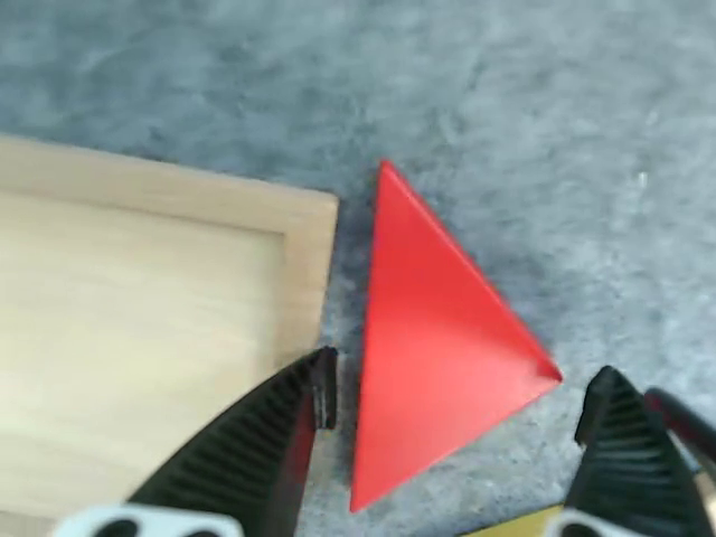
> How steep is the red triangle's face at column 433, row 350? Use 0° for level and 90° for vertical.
1 degree.
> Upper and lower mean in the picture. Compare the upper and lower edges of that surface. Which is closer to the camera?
Upper.
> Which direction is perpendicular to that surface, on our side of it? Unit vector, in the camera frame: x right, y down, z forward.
(-0.05, 0.31, -0.95)
